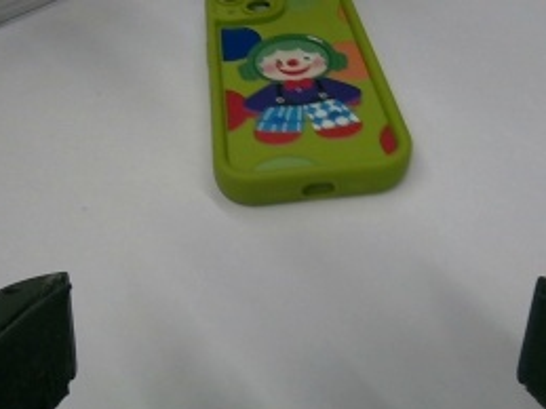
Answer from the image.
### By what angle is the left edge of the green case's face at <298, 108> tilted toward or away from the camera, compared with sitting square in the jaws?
away by 5 degrees

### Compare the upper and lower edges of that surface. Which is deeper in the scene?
upper

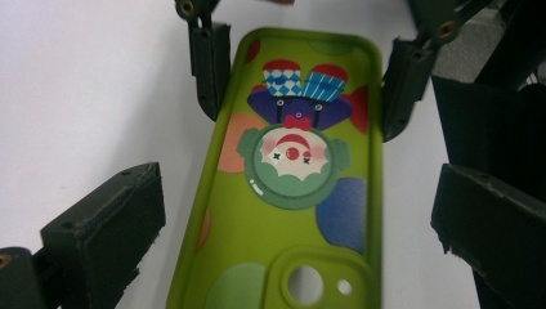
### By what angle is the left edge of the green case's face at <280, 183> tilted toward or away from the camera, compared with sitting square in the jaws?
away by 2 degrees

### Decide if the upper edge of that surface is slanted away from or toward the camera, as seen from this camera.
away

